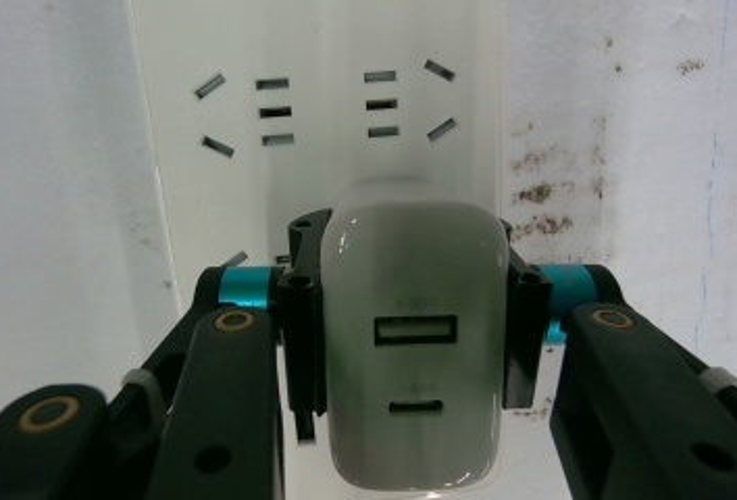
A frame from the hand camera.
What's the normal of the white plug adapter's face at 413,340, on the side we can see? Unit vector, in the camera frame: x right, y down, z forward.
[0.03, 0.14, -0.99]
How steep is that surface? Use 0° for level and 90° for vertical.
6°
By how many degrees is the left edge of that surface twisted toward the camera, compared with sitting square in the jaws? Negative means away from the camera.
-1
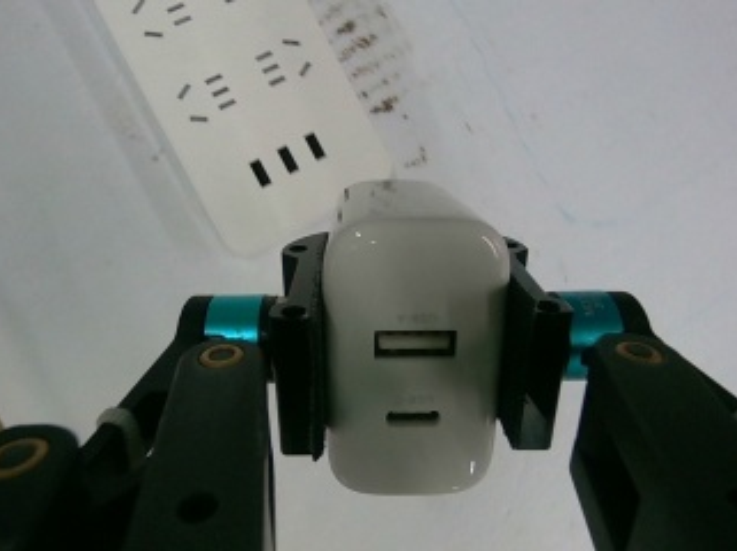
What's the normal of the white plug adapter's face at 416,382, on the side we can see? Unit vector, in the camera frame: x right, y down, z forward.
[0.05, 0.25, -0.97]
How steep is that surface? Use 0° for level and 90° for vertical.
18°
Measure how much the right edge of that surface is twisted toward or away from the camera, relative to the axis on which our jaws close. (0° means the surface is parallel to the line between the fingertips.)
0°
